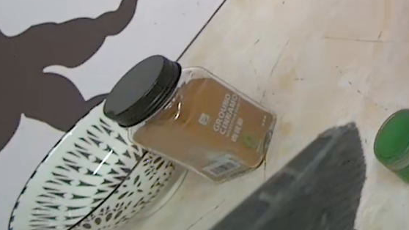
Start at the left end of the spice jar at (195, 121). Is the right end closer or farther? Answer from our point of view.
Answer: Farther
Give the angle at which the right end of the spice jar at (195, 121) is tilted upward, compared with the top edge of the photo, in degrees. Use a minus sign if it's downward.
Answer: -28
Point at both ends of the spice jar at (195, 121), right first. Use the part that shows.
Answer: (264, 159) and (119, 80)
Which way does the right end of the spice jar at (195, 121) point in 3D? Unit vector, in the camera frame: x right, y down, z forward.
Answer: x=0.73, y=0.50, z=0.47
